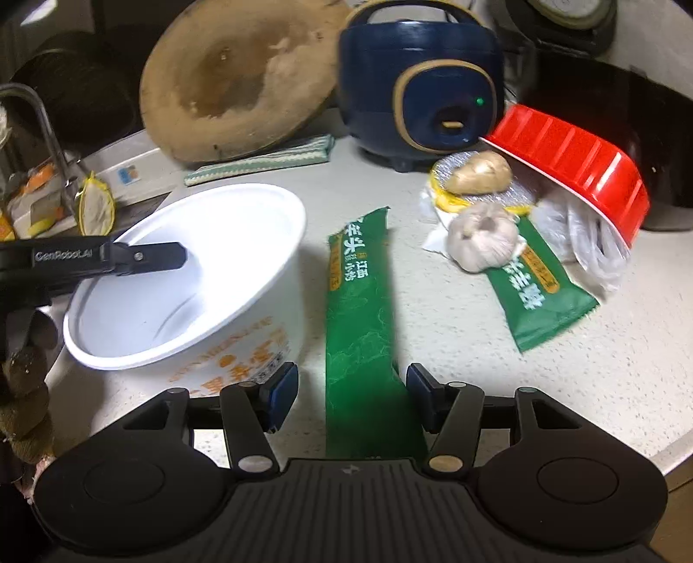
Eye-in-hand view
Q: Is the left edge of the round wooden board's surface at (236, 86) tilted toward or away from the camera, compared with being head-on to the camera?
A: Away.
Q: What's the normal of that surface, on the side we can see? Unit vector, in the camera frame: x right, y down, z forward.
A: (-0.13, 0.43, -0.89)
